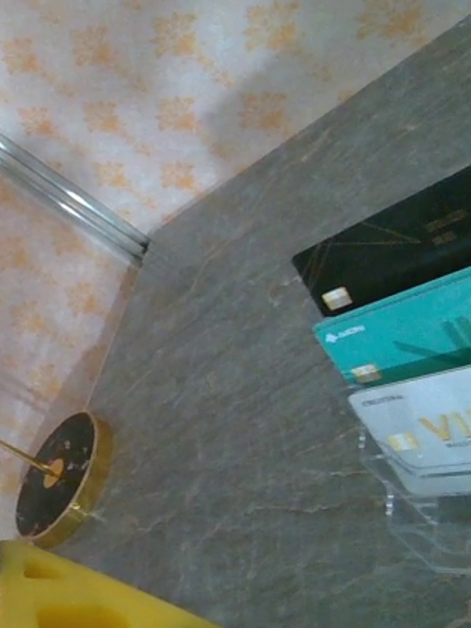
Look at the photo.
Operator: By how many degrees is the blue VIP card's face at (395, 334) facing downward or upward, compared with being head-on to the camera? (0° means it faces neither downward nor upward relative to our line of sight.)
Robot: Down by 29°.
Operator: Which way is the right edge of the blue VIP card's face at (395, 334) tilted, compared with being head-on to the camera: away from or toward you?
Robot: Toward.
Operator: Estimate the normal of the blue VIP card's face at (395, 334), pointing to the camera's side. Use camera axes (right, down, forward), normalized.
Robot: [-0.54, 0.43, -0.73]
